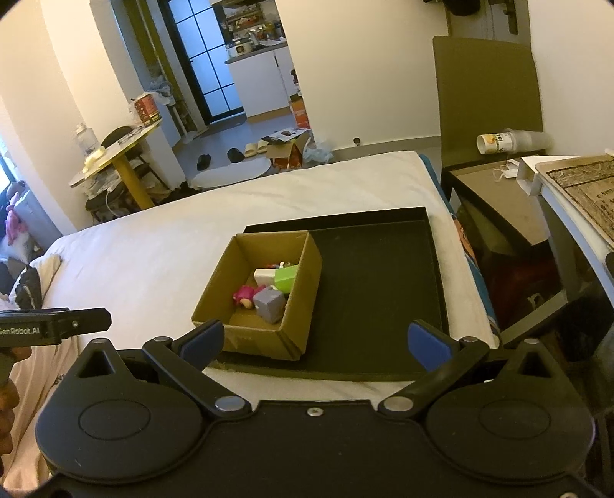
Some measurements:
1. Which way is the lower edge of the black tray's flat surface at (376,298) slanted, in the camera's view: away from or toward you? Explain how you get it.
Normal (right, down, forward): (-0.26, -0.70, -0.67)
Result: toward me
